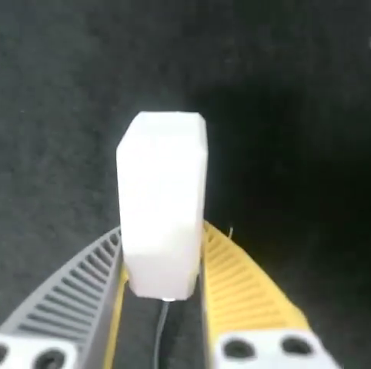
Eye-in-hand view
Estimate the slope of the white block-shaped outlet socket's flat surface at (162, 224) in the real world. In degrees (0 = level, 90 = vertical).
23 degrees
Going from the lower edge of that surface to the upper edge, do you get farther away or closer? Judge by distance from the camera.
Closer
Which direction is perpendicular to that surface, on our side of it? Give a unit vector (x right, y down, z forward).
x=-0.06, y=0.48, z=-0.87
